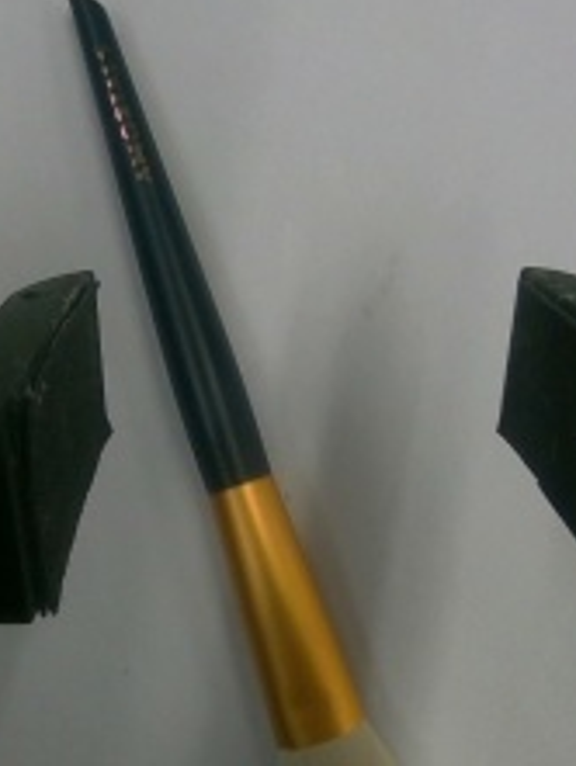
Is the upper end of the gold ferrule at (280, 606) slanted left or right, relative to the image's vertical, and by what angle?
left by 19°
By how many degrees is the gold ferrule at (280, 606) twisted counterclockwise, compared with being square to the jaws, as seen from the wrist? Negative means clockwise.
22
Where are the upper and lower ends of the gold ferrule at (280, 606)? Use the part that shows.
(238, 485) and (327, 739)
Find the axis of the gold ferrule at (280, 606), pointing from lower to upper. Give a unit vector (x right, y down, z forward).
(-0.34, -0.94, 0.09)
